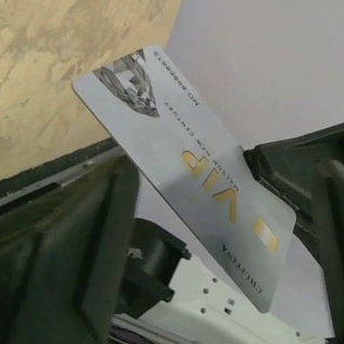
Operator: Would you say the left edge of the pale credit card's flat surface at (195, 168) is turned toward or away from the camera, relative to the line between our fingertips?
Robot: Toward
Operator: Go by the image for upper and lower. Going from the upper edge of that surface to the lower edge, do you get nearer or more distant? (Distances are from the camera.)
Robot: Nearer
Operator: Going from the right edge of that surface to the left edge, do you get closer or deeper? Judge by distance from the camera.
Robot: Closer
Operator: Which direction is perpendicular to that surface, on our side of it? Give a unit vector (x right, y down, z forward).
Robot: (0.65, -0.45, -0.61)
